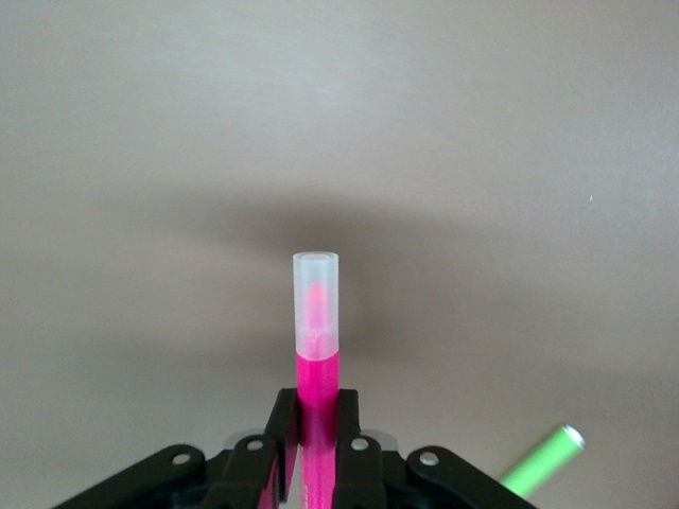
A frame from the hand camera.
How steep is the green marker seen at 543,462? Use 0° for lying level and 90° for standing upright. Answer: 0 degrees
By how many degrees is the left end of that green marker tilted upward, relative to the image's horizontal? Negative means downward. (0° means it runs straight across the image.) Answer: -39
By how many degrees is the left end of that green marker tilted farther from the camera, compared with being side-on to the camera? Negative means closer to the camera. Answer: 7
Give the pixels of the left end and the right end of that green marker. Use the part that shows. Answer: 507,491 and 579,433
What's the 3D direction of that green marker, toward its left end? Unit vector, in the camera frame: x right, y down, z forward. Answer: [-0.70, 0.70, 0.14]
